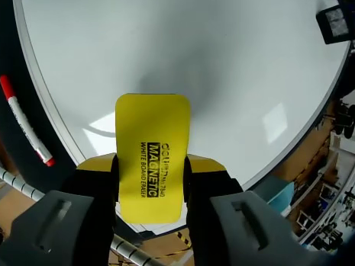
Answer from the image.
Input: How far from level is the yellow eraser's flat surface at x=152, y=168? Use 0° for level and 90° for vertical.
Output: 4°
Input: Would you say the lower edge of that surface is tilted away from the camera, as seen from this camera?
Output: yes
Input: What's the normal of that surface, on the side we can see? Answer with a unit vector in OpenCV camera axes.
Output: x=0.18, y=0.24, z=-0.95
